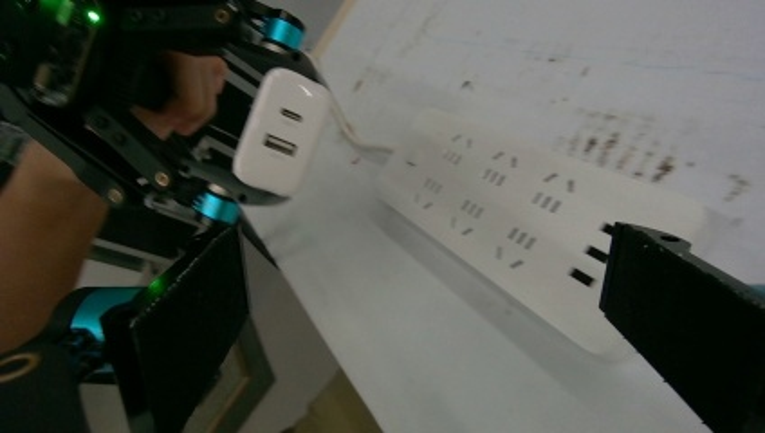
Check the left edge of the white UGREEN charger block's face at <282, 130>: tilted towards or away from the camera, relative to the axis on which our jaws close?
towards

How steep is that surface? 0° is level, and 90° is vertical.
70°

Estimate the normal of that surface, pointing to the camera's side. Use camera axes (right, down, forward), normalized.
x=0.32, y=0.19, z=-0.93

